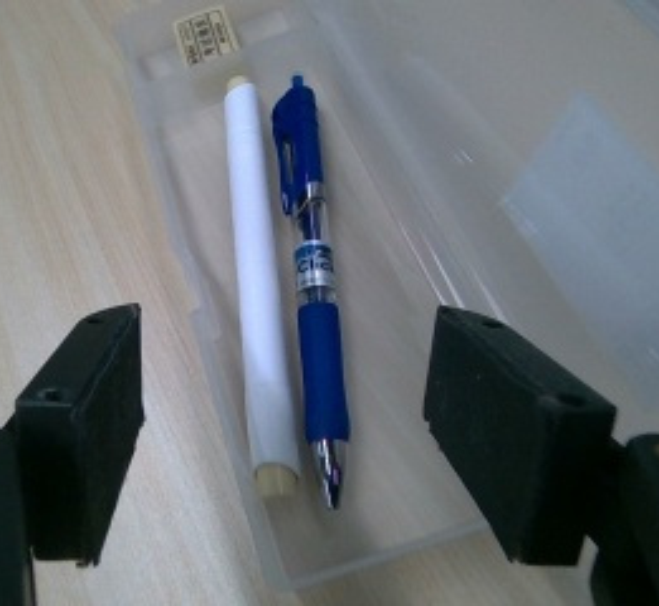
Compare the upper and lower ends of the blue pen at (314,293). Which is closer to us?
The lower end.
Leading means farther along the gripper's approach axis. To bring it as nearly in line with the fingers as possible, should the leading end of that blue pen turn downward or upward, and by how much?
Turn it 46° downward.
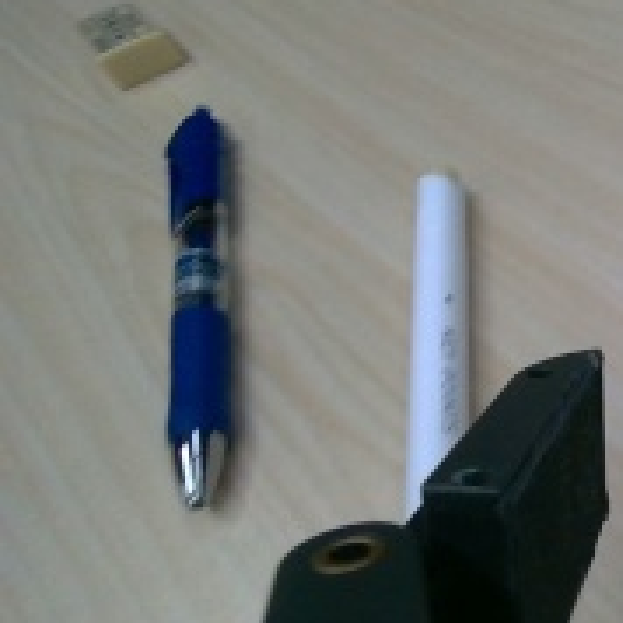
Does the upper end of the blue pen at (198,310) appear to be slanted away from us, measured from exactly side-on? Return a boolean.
True
